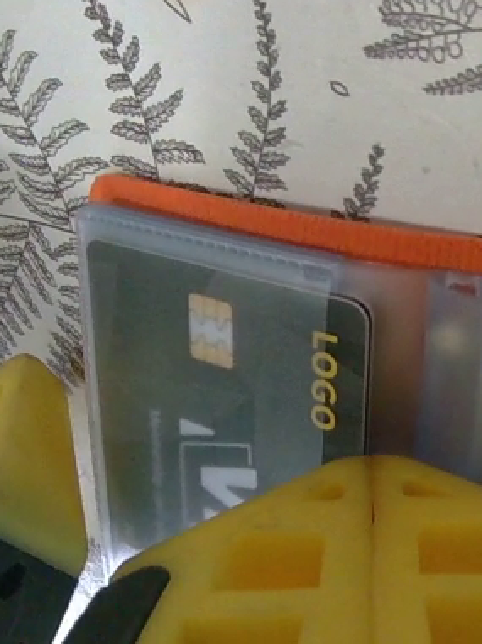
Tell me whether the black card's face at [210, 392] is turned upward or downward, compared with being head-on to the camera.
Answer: down
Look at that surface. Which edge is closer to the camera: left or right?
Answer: right
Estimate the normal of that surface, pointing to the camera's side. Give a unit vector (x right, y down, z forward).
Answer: x=-0.61, y=0.34, z=-0.72
